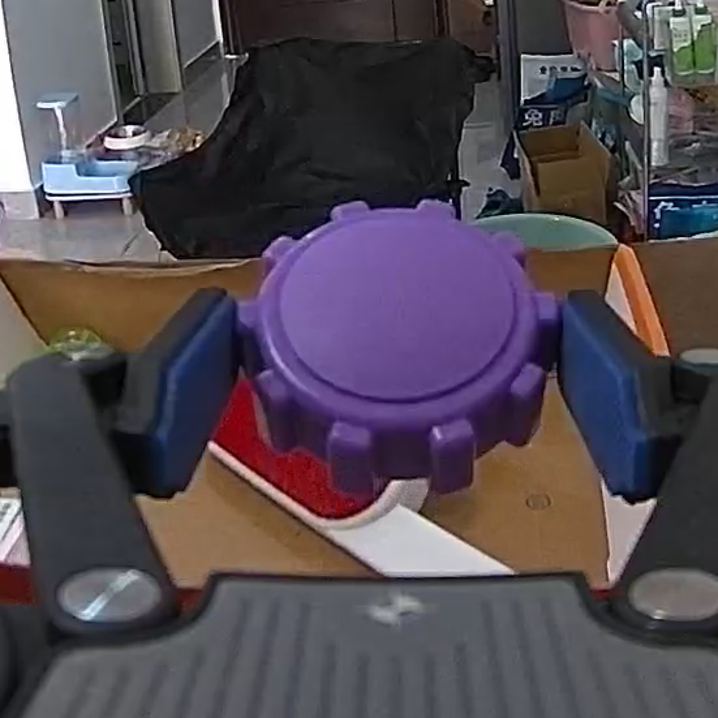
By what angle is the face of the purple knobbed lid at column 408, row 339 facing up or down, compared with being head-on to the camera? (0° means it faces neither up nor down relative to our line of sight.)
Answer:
up by 30°
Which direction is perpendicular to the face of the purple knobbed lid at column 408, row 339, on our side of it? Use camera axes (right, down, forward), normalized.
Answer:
x=-0.01, y=-0.49, z=-0.87
